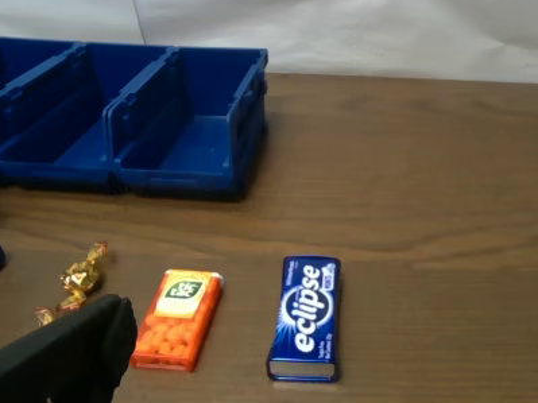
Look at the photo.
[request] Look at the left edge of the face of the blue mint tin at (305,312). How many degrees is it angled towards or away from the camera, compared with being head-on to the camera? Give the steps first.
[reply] Normal (right, down, forward): (-0.07, -0.76, -0.65)
Result: away from the camera by 2 degrees
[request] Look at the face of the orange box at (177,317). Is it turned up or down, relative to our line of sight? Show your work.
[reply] Normal (right, down, forward): (-0.08, -0.72, -0.69)
Result: up
